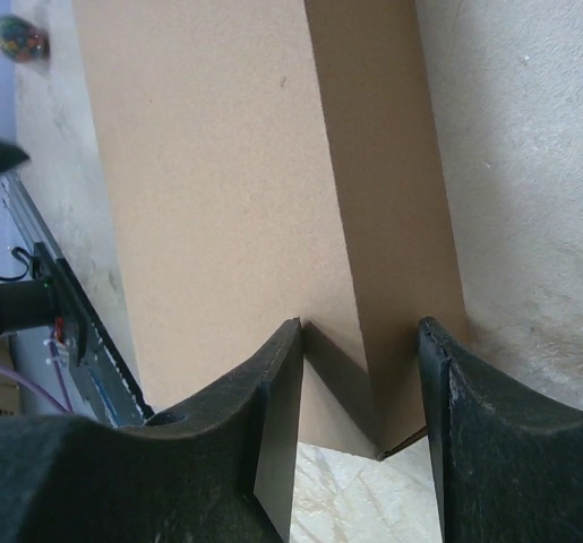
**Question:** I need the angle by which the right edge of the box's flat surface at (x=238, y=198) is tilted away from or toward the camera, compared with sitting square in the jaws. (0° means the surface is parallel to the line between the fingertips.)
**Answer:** toward by 41 deg

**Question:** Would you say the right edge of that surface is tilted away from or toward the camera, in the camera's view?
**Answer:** toward

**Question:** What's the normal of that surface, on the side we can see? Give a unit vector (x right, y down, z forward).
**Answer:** (-0.78, 0.13, -0.61)

